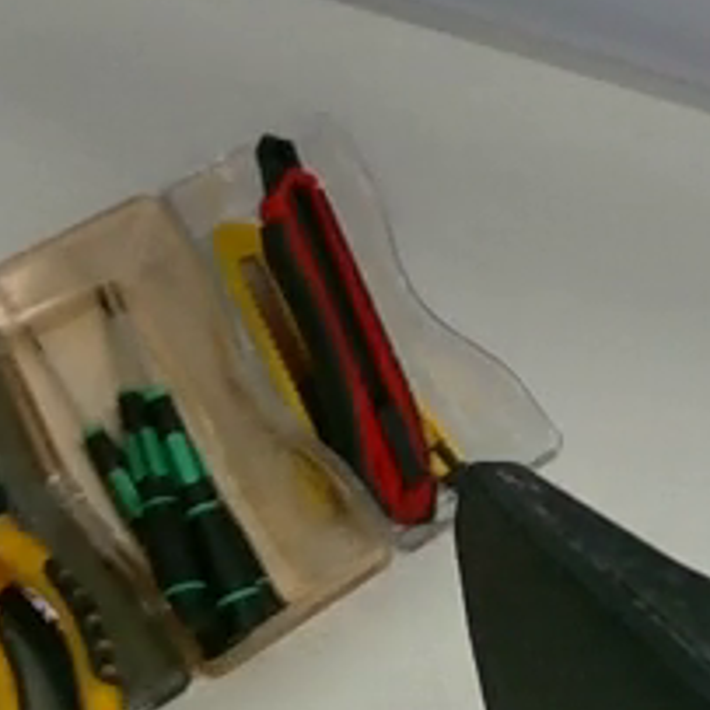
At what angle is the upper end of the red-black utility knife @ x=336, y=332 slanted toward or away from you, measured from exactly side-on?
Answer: 0 degrees
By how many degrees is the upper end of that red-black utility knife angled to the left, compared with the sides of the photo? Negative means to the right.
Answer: 21
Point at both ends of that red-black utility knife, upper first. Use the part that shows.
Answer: x=263, y=138 and x=410, y=529
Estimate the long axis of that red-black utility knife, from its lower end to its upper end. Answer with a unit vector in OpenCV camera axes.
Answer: (-0.35, -0.94, -0.01)
